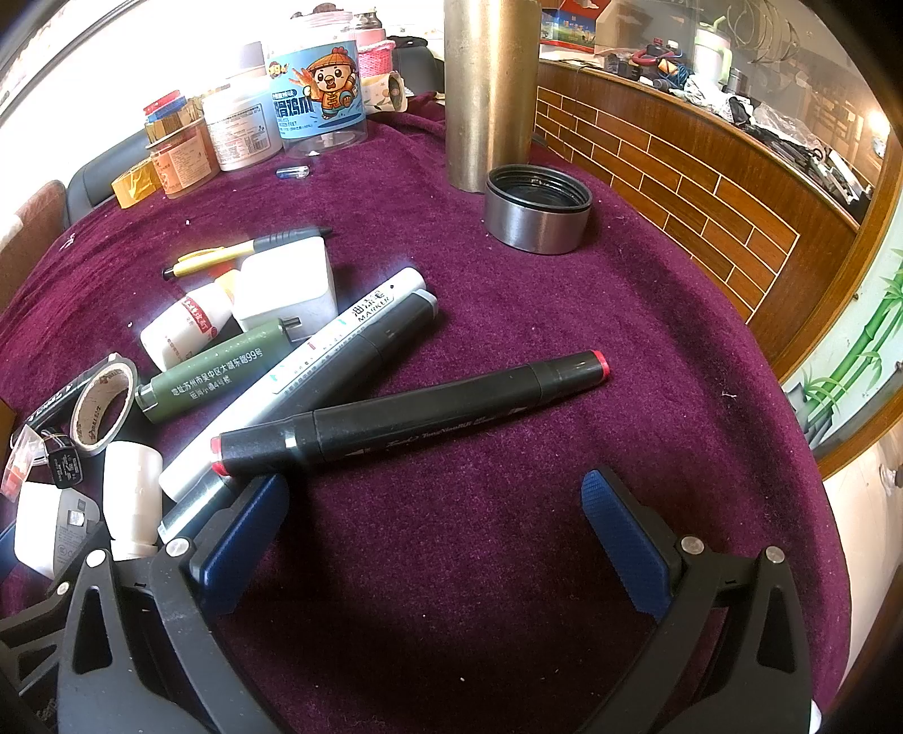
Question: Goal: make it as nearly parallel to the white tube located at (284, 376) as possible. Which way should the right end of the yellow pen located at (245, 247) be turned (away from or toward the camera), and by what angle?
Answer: Turn it 34° away from the camera.

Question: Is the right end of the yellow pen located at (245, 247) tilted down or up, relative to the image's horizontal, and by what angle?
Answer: 15° up.

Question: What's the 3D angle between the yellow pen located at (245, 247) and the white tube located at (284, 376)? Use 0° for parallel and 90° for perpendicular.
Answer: 38°.

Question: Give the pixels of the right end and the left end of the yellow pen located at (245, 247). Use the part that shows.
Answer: (331, 228) and (162, 274)

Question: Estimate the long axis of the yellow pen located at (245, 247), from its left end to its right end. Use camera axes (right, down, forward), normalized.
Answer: x=0.98, y=-0.14, z=0.12

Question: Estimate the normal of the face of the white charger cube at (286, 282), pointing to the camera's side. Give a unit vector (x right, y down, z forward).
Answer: x=0.01, y=-0.58, z=-0.81

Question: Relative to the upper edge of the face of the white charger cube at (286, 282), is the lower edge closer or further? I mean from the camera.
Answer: Closer.

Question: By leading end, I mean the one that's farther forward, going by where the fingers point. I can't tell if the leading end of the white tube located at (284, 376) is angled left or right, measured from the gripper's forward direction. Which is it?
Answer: Right.

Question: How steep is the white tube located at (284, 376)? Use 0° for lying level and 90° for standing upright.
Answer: 1°.

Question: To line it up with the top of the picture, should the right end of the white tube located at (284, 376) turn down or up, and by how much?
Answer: Turn it 40° down.

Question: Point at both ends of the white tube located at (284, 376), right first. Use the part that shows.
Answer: (419, 273) and (161, 488)

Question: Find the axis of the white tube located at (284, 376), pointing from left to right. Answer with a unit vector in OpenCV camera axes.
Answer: x=0.66, y=-0.61, z=0.43

